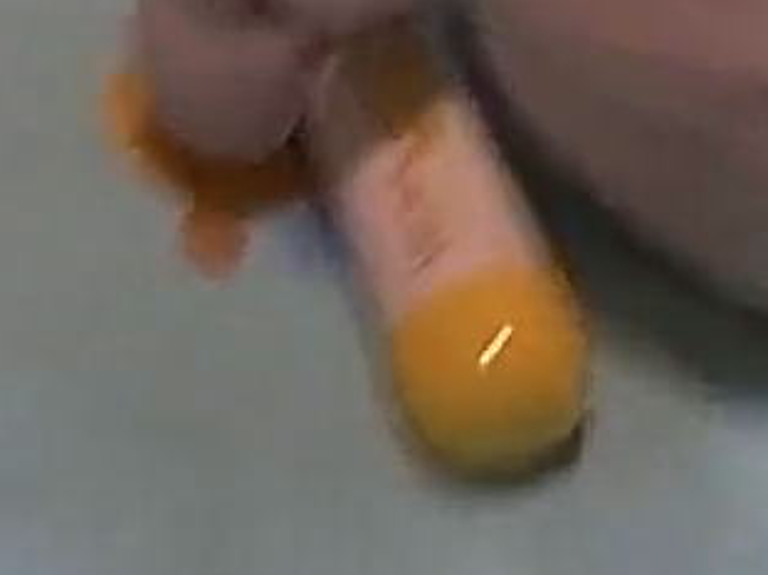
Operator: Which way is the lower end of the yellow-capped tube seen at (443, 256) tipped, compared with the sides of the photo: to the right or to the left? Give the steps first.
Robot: Ends: lower (527, 479); upper (360, 34)
Result: right
